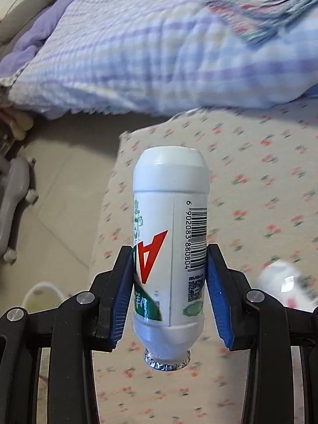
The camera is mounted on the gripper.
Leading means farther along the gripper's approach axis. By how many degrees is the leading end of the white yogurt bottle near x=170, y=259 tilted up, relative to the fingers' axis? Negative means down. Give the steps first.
Ends: upper x=174, y=146; lower x=165, y=370
Axis, lower to upper (right, down, forward): x=0.04, y=-1.00, z=-0.02
Fingers: x=0.04, y=-0.34, z=0.94
Result: 71
